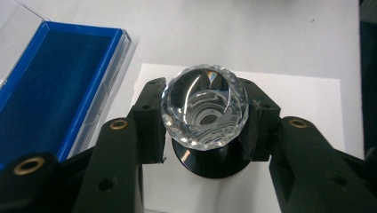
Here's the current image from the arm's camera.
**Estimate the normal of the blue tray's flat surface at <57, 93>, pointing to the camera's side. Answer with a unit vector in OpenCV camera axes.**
[-0.14, -0.35, -0.92]

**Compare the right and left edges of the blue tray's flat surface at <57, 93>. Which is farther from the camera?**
left

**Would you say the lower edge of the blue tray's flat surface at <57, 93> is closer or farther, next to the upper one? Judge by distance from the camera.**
closer

